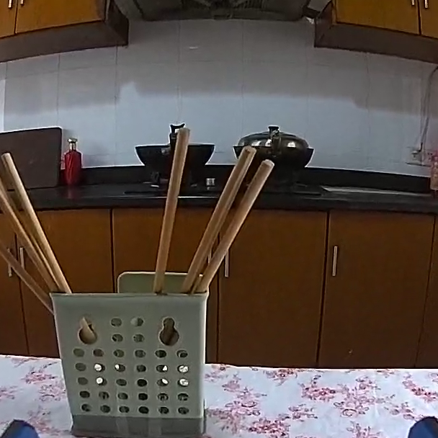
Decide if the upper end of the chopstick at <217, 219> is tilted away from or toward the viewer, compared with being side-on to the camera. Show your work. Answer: Ends: upper <251, 145>; lower <184, 293>
Axis, lower to upper (right, down, forward): (0.37, -0.83, -0.43)
Result: Toward the viewer.
